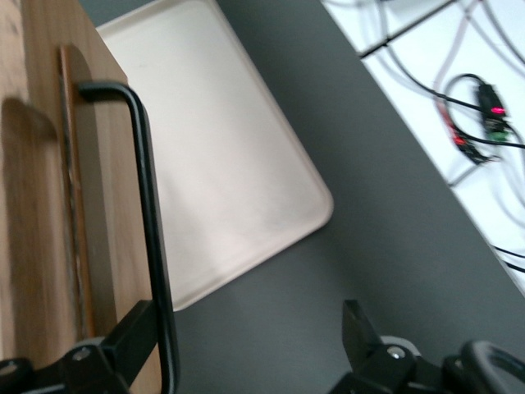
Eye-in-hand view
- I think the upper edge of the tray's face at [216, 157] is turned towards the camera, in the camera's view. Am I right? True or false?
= false
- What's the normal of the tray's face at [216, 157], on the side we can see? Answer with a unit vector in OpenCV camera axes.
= (0.07, -0.12, -0.99)
